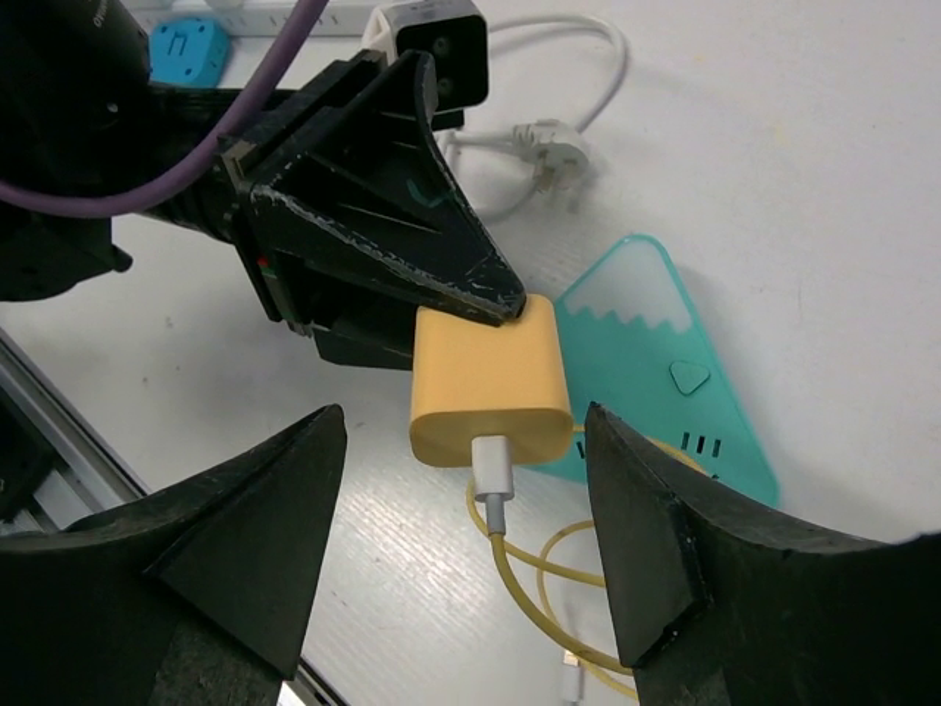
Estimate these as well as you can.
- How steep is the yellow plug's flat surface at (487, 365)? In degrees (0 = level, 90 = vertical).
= 25 degrees
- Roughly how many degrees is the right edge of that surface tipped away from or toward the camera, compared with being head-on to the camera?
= 1 degree toward
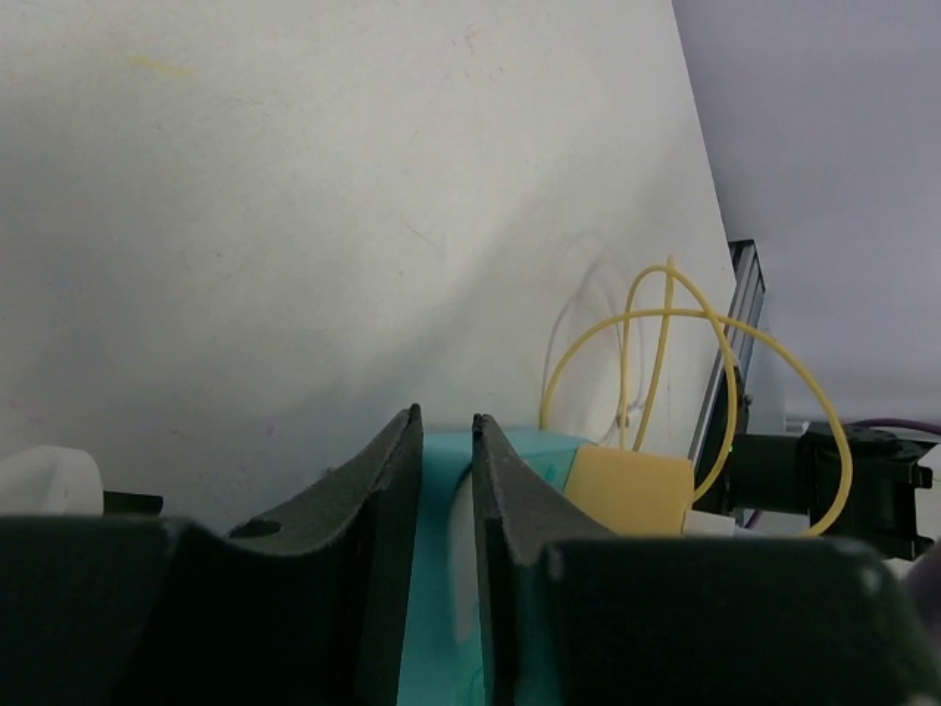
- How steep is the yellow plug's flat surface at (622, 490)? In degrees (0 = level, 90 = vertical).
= 76 degrees
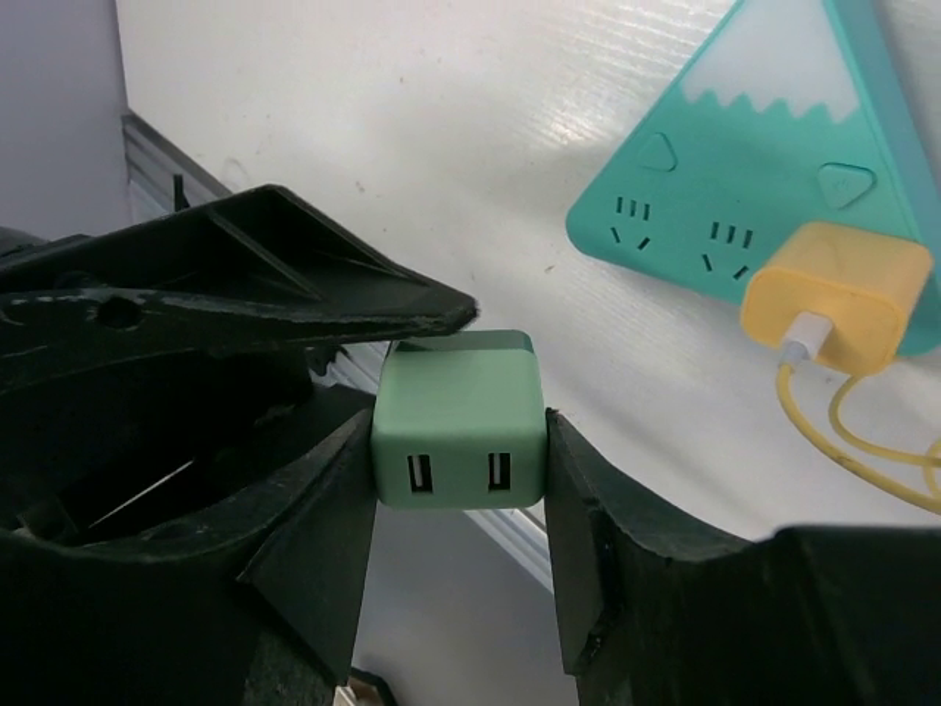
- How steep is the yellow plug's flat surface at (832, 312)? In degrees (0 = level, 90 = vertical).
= 7 degrees
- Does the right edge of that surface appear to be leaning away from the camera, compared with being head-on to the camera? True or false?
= false
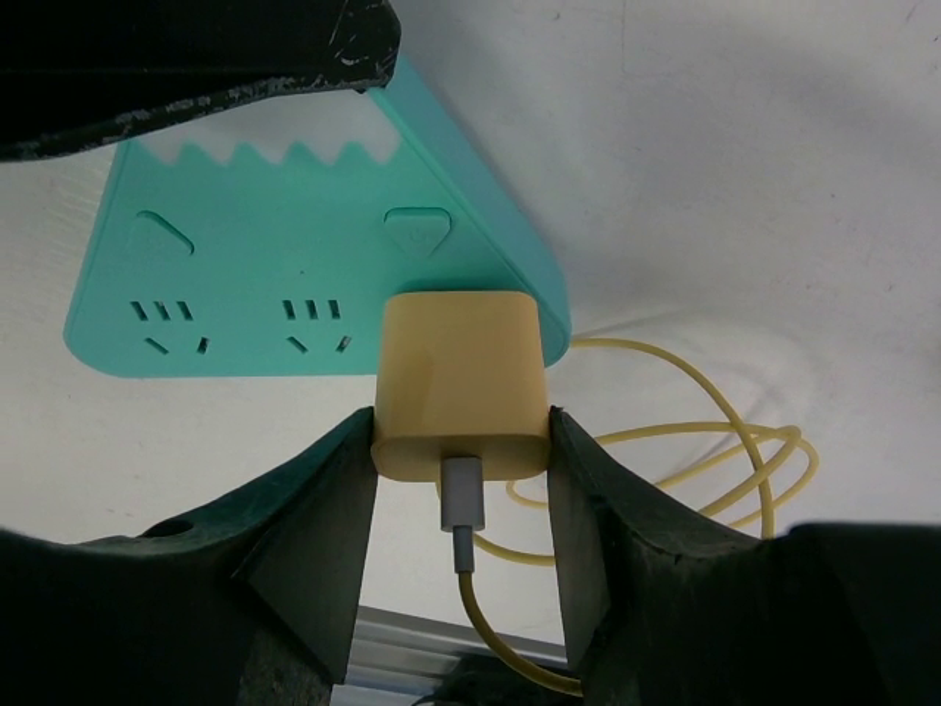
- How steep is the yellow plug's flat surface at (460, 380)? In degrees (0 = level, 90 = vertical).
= 68 degrees
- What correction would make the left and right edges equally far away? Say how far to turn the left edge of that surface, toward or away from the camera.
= turn it 2 degrees toward the camera
